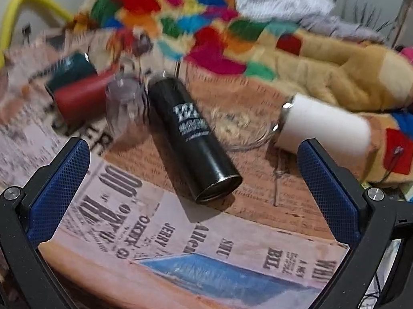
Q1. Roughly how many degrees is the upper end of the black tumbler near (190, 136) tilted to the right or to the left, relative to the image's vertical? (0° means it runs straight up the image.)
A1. 28 degrees left

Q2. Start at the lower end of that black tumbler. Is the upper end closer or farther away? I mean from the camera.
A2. farther away

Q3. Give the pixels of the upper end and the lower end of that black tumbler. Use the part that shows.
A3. (158, 74) and (222, 197)

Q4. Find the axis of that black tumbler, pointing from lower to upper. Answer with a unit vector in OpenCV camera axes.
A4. (-0.43, -0.79, 0.43)

